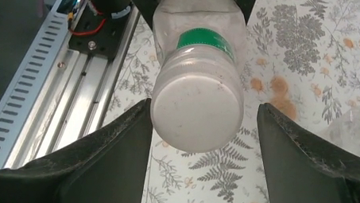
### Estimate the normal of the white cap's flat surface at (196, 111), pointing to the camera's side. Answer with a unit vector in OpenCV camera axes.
[-0.06, 0.47, -0.88]

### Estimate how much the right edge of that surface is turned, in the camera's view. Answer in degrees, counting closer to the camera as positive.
1

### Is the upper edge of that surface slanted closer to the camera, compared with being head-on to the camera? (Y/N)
Y

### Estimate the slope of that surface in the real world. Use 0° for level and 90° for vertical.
54°

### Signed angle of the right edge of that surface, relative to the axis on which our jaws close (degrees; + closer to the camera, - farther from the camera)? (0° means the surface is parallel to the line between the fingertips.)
-1

